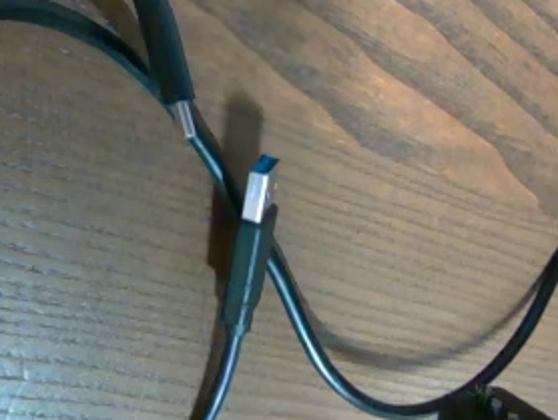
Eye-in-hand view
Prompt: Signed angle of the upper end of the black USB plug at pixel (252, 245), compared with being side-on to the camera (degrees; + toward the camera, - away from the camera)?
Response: 25

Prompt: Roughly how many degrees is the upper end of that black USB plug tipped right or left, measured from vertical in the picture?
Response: Right by 10°

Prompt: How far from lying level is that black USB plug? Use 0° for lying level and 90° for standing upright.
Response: 5°

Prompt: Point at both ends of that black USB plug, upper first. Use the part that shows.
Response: (268, 156) and (237, 335)

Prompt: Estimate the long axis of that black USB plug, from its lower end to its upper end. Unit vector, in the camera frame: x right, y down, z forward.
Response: x=0.17, y=-0.92, z=-0.36

